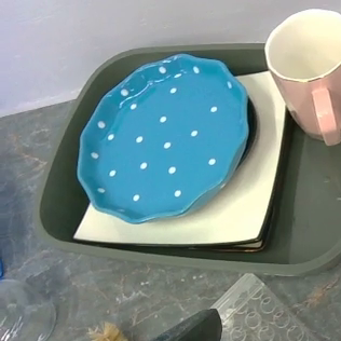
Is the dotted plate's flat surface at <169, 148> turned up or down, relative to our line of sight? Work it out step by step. Normal (right, down, forward): [-0.54, -0.46, -0.70]
Result: up
